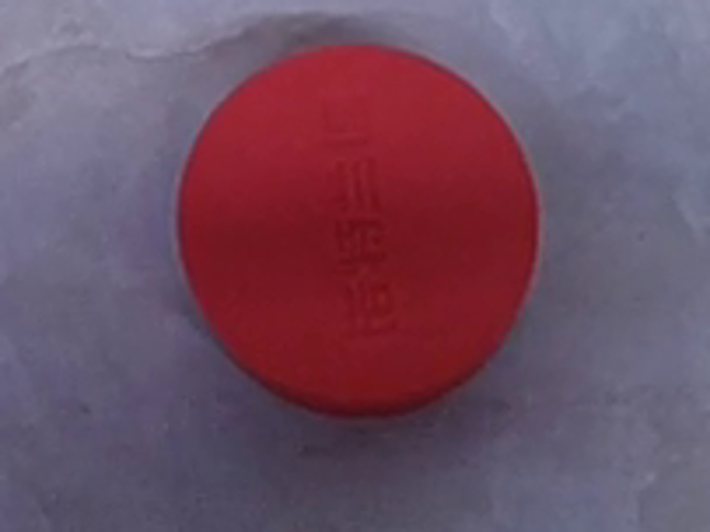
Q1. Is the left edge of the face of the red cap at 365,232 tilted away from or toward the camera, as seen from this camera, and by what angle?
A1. toward by 1 deg

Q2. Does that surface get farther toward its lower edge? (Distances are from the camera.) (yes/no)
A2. no

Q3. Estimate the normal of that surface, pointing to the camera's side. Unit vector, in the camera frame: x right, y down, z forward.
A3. x=0.00, y=-0.22, z=-0.98

